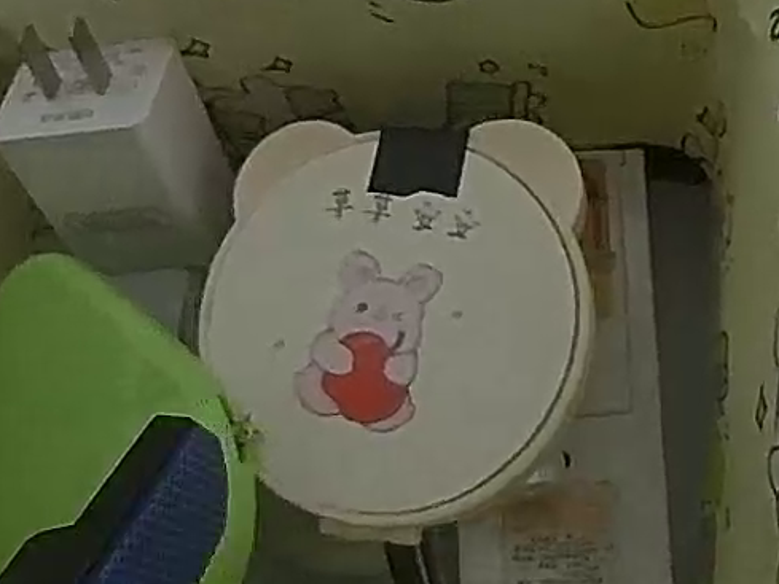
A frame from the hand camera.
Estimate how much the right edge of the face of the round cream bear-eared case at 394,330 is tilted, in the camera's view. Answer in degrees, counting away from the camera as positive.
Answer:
-17
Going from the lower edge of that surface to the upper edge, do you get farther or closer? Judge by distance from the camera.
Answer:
farther
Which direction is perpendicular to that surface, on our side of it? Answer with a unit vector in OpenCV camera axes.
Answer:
x=-0.29, y=-0.27, z=-0.92
